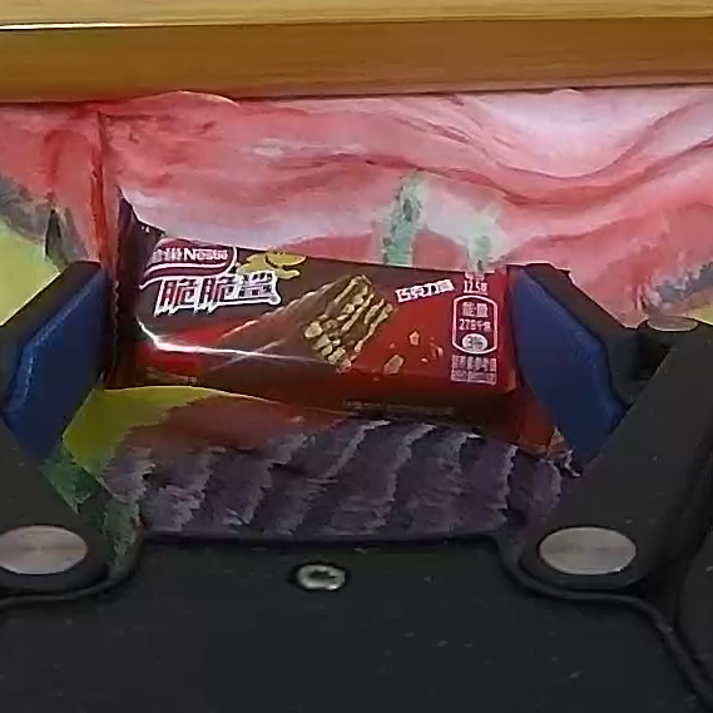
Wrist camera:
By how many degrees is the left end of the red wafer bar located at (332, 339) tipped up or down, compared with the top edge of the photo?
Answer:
9 degrees up
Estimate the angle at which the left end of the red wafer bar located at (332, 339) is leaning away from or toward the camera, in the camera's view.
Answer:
3 degrees toward
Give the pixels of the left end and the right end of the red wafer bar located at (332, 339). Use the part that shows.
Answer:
(105, 296) and (561, 369)
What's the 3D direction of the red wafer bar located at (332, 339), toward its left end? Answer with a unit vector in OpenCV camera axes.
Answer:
(-0.98, -0.16, -0.08)
